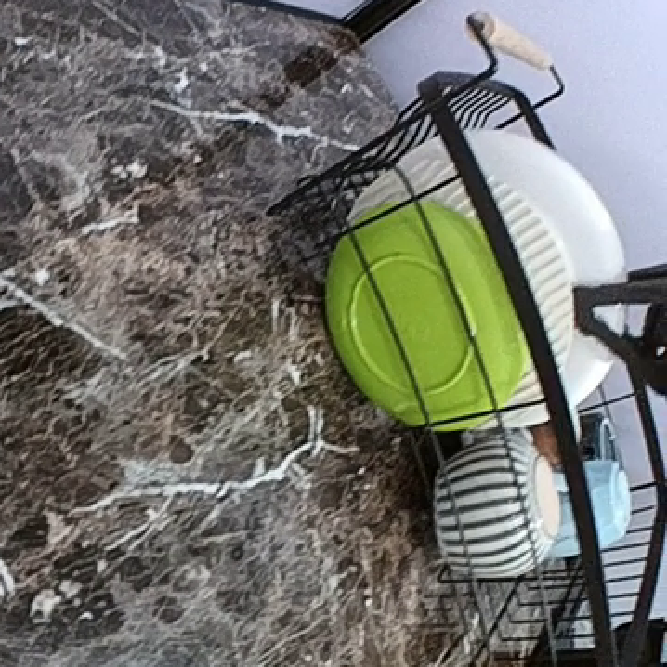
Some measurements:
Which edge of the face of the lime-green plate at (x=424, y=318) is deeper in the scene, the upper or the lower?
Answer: the lower edge
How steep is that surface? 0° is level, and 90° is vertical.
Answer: 89 degrees
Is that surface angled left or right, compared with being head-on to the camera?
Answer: left
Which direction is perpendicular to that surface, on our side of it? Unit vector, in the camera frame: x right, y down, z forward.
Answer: (-0.51, 0.27, -0.82)
